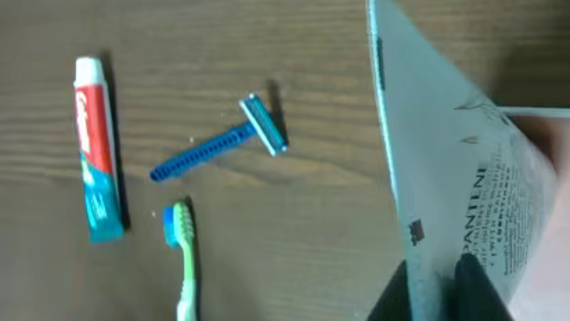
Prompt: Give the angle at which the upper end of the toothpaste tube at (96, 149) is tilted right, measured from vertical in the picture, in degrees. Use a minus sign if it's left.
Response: -6

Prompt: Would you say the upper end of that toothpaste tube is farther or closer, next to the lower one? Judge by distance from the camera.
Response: farther

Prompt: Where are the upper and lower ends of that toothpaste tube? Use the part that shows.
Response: (87, 57) and (105, 240)

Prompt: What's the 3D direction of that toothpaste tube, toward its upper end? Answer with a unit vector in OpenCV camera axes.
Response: [-0.15, -0.98, 0.10]

